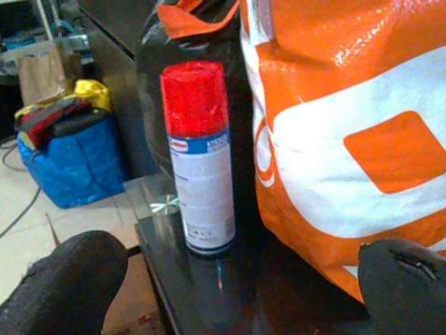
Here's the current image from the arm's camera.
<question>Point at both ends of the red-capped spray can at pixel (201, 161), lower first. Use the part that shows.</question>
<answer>(210, 254) and (192, 61)</answer>
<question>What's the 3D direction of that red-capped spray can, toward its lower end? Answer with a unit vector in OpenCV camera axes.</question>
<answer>(0.05, 0.88, 0.46)</answer>
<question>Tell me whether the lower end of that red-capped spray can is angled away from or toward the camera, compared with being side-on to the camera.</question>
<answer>away</answer>
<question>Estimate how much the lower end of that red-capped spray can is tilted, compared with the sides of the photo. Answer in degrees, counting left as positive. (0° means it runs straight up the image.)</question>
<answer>-5</answer>
